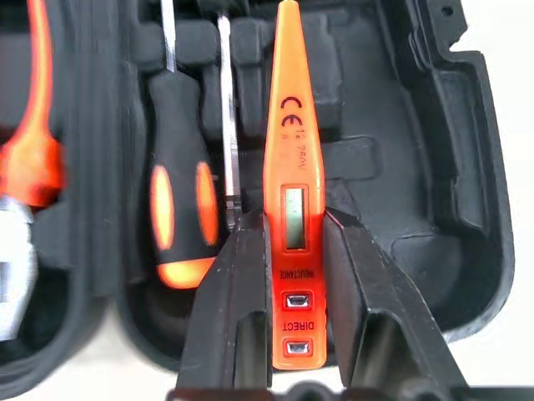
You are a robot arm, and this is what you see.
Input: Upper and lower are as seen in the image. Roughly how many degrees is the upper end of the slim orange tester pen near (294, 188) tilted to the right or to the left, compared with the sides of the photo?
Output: left by 2°
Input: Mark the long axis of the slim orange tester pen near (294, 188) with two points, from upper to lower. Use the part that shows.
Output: (287, 0) and (300, 369)
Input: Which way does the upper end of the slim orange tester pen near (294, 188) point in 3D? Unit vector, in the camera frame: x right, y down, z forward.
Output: x=-0.04, y=-1.00, z=-0.02
